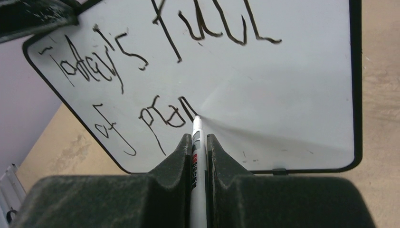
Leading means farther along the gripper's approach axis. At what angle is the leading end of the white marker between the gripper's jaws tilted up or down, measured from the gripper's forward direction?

down by 27°

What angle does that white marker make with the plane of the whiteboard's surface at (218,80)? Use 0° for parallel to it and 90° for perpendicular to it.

64°

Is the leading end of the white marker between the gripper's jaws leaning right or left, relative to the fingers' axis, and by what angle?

left by 1°

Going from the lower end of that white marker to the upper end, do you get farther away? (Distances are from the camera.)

yes

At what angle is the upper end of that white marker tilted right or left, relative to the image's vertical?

0°

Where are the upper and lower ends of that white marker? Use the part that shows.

(198,116) and (199,227)

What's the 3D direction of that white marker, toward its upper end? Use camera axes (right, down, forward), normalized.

x=-0.01, y=-0.33, z=0.94

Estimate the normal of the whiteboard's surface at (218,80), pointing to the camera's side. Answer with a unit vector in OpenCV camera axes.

x=-0.30, y=0.59, z=-0.75

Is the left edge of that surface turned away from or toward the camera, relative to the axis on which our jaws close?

away

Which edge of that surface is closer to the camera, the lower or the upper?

upper

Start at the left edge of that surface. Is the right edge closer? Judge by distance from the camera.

yes

